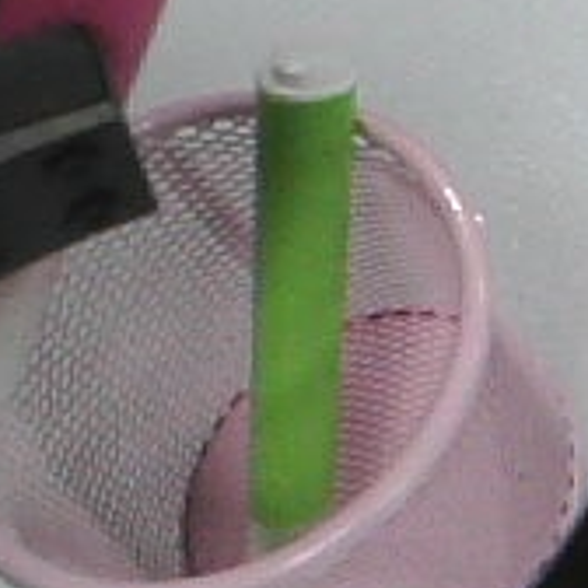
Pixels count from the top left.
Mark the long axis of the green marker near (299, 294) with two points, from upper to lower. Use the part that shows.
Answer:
(305, 54) and (294, 542)
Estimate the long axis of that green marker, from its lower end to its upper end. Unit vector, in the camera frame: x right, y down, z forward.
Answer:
x=-0.01, y=-0.82, z=-0.57
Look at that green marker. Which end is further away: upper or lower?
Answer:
lower
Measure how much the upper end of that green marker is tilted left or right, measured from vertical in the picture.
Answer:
right by 1 degree
